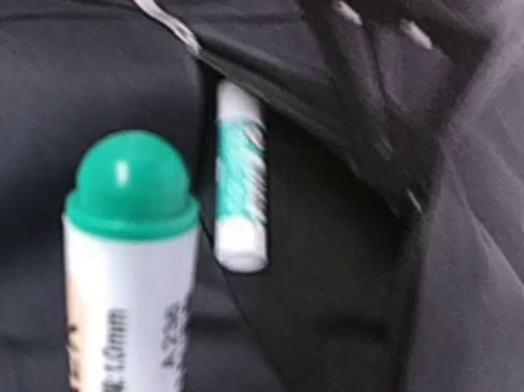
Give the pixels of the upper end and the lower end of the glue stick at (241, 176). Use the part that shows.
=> (239, 82) and (240, 271)
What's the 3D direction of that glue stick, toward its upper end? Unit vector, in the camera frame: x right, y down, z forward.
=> [-0.01, -0.92, 0.40]
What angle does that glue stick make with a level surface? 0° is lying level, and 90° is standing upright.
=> 4°
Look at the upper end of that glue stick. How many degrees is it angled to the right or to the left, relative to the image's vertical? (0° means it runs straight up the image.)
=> 0°
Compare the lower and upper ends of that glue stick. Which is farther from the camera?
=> Upper
